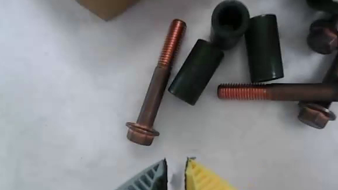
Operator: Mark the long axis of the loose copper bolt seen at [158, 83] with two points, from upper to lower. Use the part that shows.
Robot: [180, 20] and [136, 143]
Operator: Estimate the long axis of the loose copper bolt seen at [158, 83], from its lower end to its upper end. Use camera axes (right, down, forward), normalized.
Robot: x=0.34, y=-0.94, z=0.09
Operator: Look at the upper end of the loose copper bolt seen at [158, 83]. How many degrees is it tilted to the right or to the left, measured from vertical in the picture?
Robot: To the right by 20°.
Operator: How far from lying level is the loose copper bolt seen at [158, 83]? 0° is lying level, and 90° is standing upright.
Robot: 5°.
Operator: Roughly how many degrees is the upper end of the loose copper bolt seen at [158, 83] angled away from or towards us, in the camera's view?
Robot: Away from us by 7°.
